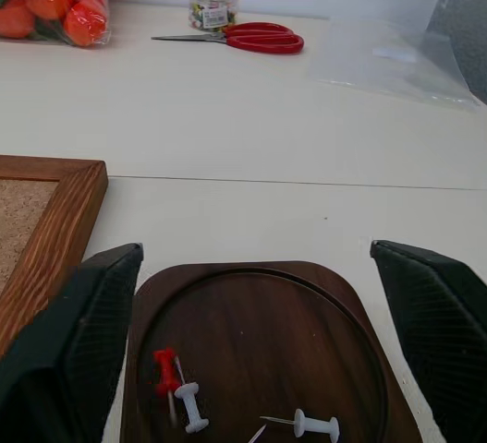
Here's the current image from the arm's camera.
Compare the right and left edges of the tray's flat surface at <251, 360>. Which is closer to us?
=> the left edge
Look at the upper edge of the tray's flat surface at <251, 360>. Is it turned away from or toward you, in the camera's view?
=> away from me
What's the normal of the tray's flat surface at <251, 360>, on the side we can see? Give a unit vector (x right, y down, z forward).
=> [0.12, -0.74, -0.67]
